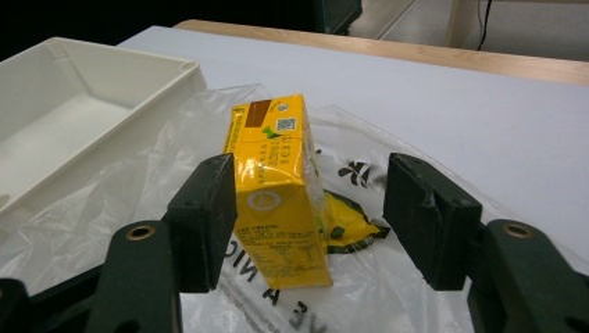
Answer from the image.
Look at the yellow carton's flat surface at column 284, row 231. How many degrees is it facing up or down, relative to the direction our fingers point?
Down by 27°
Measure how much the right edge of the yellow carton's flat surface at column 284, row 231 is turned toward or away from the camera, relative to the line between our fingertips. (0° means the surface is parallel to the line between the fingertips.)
0°
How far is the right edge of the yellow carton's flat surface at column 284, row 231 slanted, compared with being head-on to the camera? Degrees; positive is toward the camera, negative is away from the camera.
2
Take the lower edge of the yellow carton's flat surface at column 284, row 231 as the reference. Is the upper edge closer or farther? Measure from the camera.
Closer
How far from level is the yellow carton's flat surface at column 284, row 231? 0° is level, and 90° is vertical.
89°
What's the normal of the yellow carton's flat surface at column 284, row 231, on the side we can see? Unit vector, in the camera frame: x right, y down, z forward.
[0.00, 0.71, -0.70]
